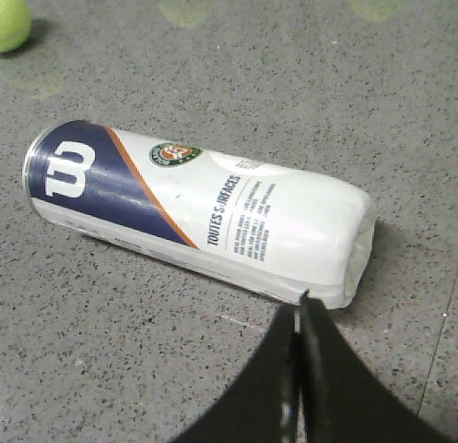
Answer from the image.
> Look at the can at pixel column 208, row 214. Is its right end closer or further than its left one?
Closer.
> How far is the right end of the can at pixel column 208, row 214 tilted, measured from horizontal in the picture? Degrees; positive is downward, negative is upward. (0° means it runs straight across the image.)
17
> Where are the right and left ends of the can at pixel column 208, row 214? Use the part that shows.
column 366, row 263 and column 25, row 157
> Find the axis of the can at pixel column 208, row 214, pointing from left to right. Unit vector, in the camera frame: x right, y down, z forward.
x=0.86, y=0.27, z=-0.44
